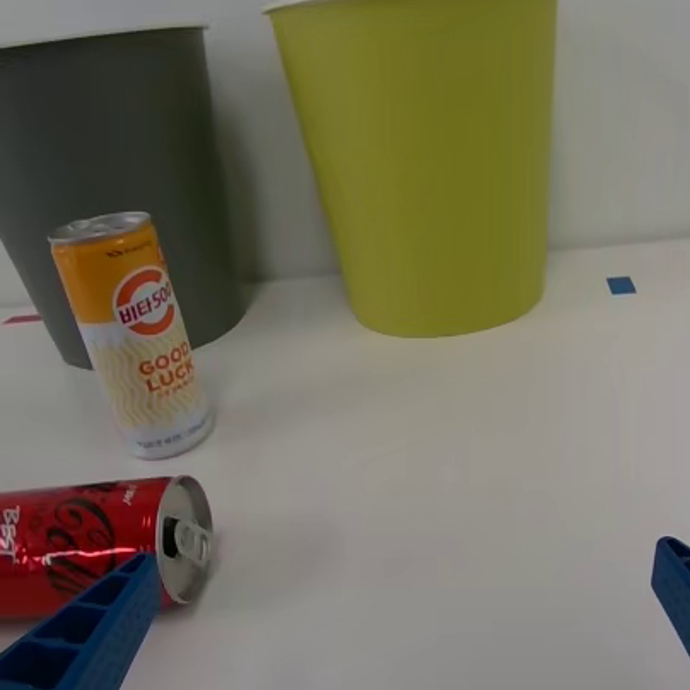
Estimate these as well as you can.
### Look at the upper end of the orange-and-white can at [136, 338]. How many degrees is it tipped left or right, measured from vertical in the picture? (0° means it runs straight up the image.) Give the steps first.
Ends: upper [95, 217]; lower [175, 454]
Result: Left by 19 degrees

